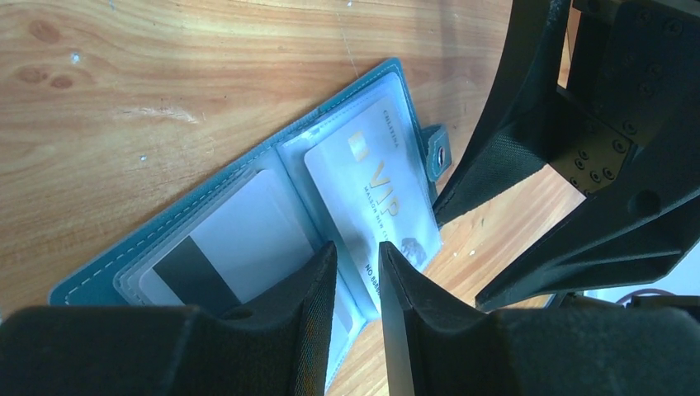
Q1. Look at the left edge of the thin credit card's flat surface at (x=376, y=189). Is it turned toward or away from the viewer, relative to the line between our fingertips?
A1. toward

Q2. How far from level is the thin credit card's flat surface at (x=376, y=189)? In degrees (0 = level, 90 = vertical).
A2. 2°

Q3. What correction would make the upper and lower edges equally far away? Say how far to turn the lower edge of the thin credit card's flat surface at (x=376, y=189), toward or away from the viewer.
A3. turn it toward the viewer by 5°

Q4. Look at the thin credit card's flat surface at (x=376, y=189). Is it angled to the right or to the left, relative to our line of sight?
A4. right

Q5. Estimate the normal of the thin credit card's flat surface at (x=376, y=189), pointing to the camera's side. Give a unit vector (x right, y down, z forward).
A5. x=0.68, y=0.08, z=-0.73

